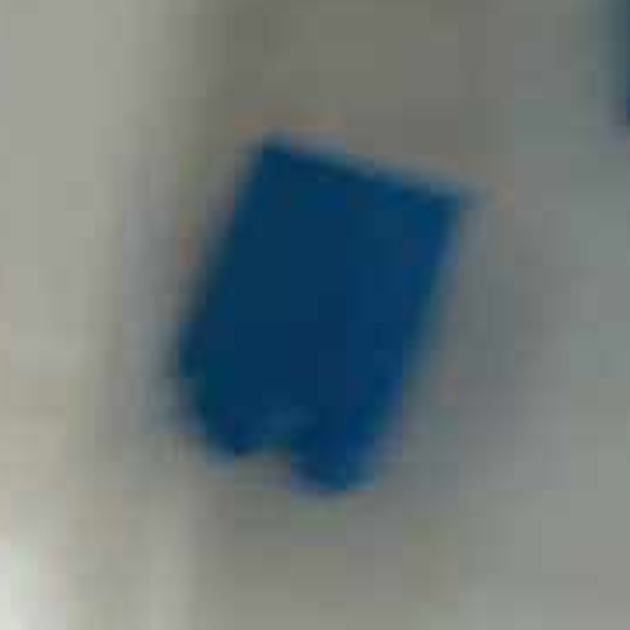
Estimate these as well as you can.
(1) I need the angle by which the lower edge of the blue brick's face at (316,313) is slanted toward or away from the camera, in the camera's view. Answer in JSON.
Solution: {"direction": "toward", "degrees": 16}
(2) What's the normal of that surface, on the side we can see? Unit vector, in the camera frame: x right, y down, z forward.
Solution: [0.00, -0.28, -0.96]
